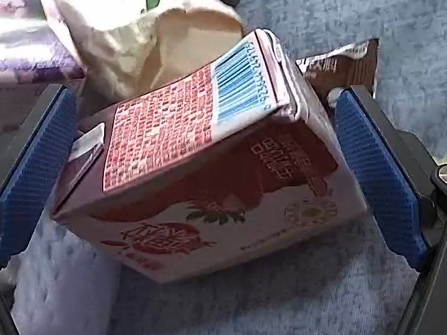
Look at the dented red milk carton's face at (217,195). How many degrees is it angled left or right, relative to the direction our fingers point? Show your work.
Normal (right, down, forward): [0.13, 0.74, -0.66]
Fingers: [-0.05, -0.63, 0.77]
Result: Right by 5 deg
